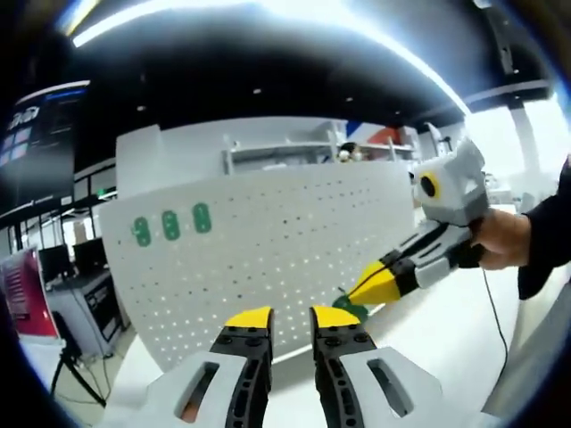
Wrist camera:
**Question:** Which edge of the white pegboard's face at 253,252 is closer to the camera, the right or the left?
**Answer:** left

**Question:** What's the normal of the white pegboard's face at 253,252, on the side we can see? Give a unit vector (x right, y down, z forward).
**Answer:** x=0.36, y=0.00, z=-0.93

